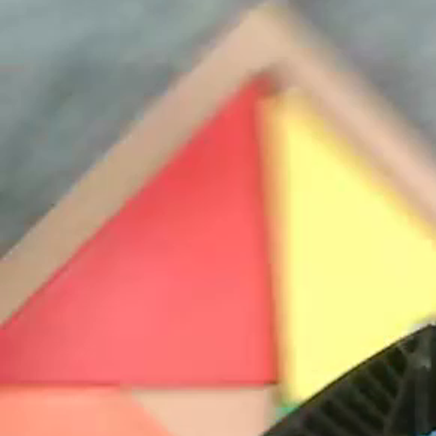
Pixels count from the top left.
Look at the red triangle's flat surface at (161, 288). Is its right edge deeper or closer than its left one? Closer.
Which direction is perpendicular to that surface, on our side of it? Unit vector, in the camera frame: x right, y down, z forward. x=-0.27, y=0.04, z=-0.96
